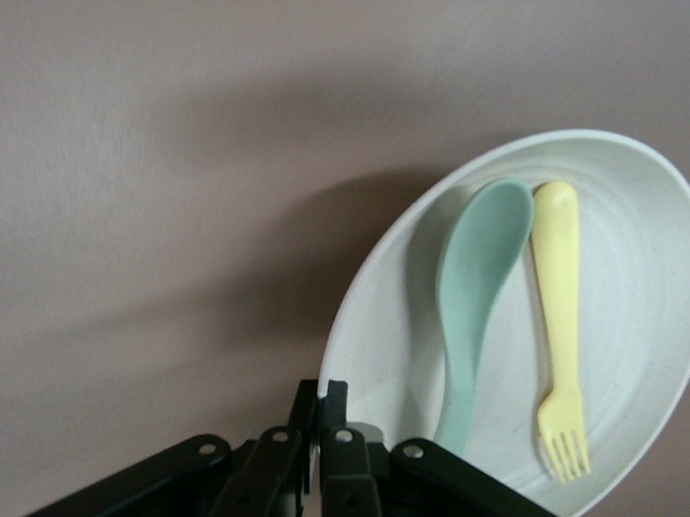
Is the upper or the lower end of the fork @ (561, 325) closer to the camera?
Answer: upper
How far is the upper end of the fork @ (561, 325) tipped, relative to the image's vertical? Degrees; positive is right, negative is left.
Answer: -2
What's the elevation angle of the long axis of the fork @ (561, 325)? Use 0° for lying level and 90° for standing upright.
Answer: 1 degree
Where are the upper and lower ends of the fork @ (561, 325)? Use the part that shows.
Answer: (555, 181) and (567, 482)
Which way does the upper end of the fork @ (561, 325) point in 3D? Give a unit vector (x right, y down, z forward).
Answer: x=-0.19, y=-0.94, z=-0.29
